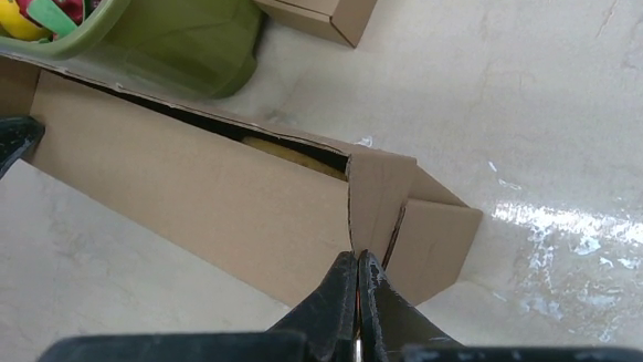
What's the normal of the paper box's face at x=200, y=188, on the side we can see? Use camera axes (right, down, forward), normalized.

x=-0.52, y=-0.09, z=-0.85

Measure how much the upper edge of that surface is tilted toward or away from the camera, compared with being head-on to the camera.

6° away.

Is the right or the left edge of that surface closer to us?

Right.

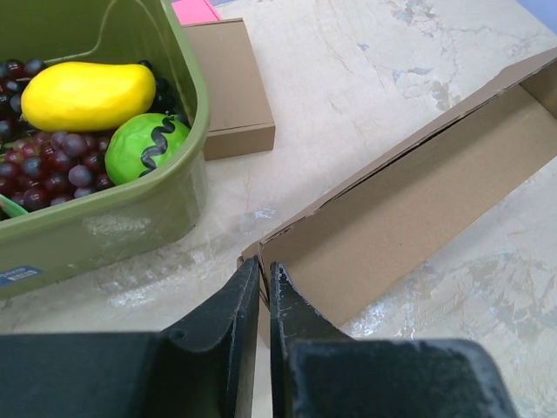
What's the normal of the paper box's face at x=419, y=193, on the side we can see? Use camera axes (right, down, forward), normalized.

x=0.11, y=-0.29, z=-0.95

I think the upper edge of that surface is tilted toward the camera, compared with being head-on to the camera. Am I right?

Nope.

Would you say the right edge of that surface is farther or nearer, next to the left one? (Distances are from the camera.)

Farther.

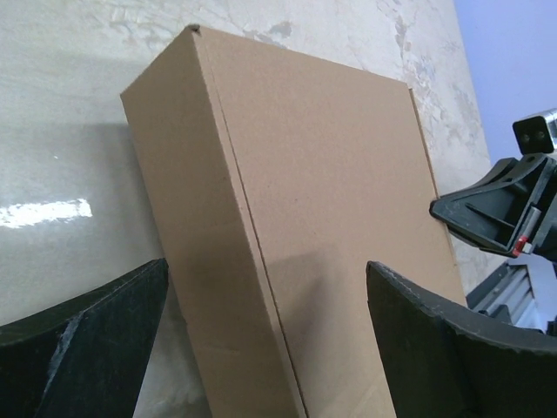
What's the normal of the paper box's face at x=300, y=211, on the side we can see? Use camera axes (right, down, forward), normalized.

x=0.73, y=-0.19, z=-0.66

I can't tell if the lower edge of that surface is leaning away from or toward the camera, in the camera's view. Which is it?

Toward.

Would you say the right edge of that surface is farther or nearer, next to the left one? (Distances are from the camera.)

Farther.

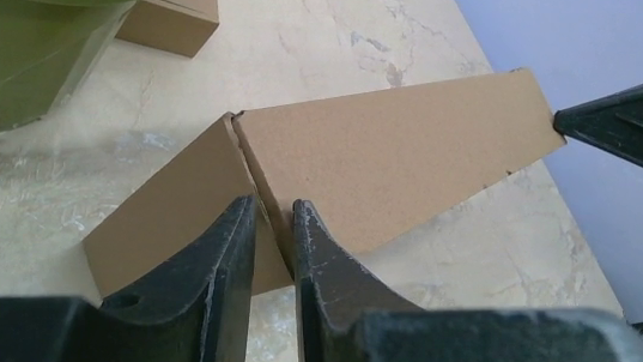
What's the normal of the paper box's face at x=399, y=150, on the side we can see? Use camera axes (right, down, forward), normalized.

x=0.61, y=-0.34, z=-0.72

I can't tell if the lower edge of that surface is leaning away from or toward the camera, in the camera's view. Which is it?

Toward.

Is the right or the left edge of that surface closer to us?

Left.

